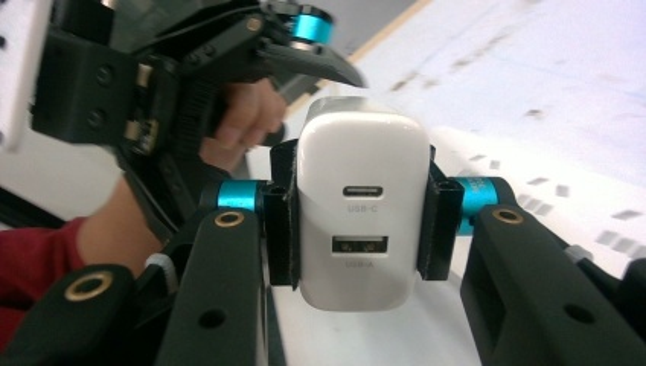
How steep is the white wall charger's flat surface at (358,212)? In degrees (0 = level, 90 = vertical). 68°.
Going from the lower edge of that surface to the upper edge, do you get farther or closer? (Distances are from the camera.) Closer.
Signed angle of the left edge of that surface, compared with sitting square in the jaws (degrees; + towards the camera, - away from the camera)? -1
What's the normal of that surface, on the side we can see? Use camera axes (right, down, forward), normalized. (-0.02, 0.28, -0.96)
